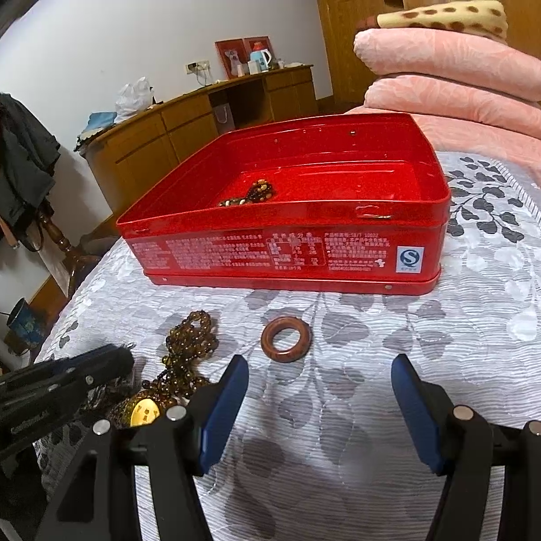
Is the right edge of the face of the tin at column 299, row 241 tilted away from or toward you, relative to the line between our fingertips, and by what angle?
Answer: 10 degrees toward
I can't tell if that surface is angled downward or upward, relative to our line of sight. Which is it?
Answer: down
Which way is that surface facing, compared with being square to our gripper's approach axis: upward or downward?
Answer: down
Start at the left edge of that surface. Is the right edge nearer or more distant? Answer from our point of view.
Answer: nearer
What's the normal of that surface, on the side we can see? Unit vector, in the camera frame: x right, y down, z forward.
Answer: (-0.30, 0.68, -0.67)
